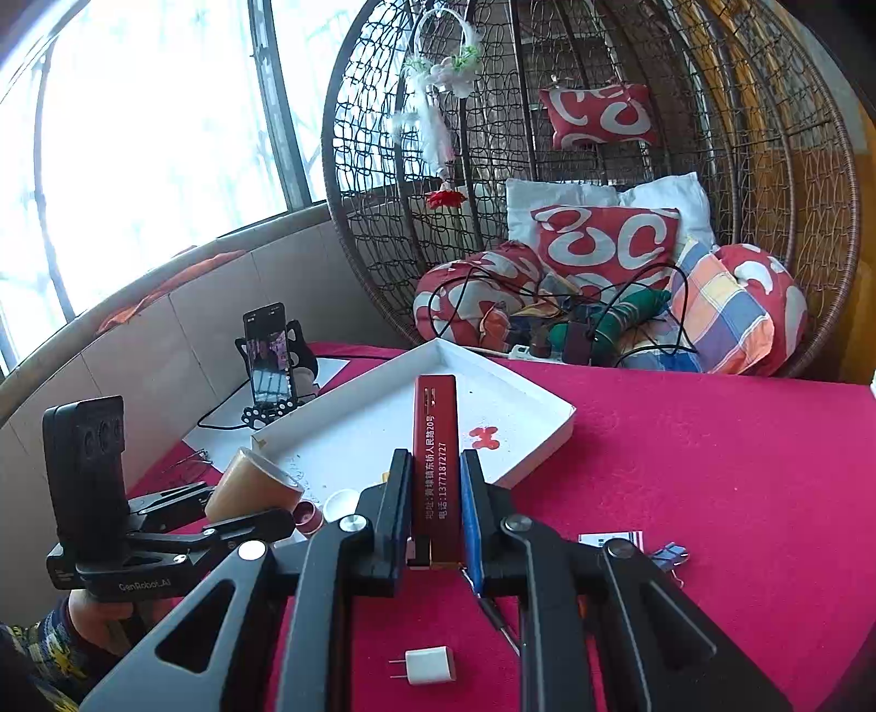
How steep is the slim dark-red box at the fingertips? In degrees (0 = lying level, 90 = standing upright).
16°
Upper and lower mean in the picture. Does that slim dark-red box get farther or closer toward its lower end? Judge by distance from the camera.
closer
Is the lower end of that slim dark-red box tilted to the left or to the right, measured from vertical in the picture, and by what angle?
1° to the right
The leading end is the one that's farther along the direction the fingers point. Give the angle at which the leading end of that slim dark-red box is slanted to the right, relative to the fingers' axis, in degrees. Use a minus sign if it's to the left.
-1
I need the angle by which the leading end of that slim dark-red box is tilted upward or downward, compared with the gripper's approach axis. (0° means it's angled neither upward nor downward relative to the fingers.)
34° upward
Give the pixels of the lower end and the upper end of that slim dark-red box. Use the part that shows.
[439, 568] and [435, 374]
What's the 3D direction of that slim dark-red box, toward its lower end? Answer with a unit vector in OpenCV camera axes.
(0.02, 0.72, -0.69)
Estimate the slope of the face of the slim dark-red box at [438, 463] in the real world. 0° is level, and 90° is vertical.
19°
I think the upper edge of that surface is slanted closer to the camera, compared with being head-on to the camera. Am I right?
no
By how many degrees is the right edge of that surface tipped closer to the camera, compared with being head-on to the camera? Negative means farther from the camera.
1
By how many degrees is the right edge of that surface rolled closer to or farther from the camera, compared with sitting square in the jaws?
2° closer to the camera
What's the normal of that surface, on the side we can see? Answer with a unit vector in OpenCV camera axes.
(-0.02, -0.69, -0.72)
